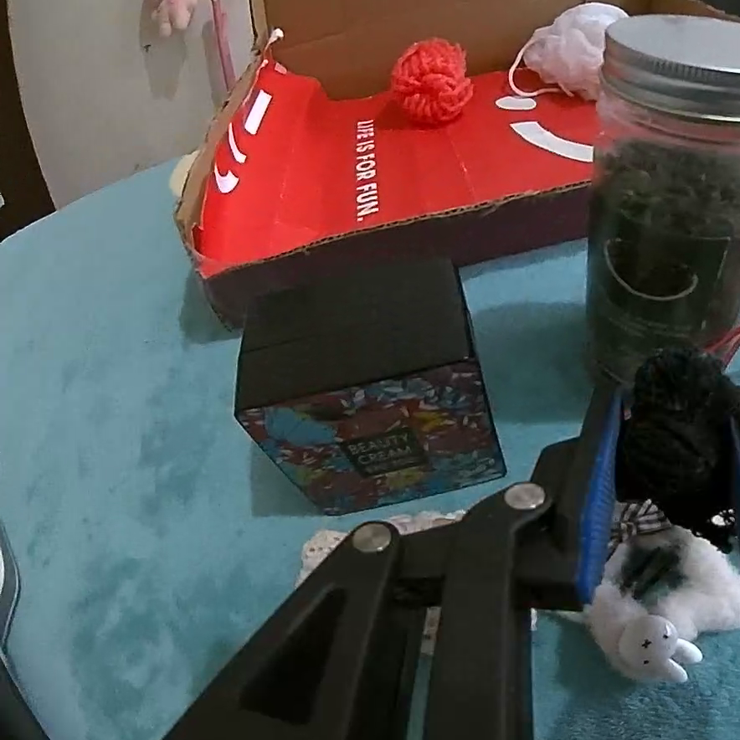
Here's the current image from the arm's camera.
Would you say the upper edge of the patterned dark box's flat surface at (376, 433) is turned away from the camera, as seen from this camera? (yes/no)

no

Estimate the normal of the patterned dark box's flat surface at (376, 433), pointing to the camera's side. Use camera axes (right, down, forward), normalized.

x=0.05, y=0.77, z=-0.64

